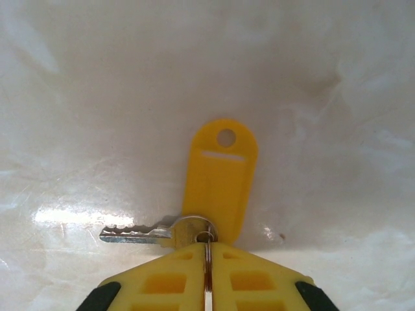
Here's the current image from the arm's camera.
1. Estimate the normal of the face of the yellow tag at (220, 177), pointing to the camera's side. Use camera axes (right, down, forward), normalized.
[0.04, 0.29, -0.96]
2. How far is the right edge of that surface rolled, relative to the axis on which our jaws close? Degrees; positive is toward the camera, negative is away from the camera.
-2
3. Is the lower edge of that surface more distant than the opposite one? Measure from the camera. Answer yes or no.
yes
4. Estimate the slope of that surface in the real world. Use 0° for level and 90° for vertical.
1 degree
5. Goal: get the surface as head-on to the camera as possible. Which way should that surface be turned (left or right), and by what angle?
turn it left by 6 degrees
